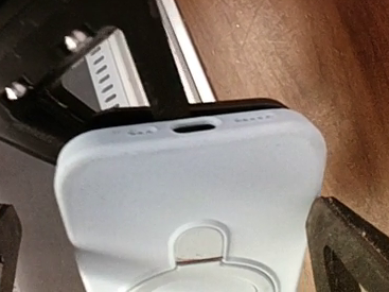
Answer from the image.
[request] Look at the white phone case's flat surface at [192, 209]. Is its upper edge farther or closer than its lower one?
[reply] closer
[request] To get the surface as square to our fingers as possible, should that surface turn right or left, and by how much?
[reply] turn it 4° left
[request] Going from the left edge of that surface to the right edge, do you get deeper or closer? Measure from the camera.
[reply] deeper
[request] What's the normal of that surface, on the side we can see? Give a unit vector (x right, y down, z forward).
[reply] [0.16, 0.49, -0.86]
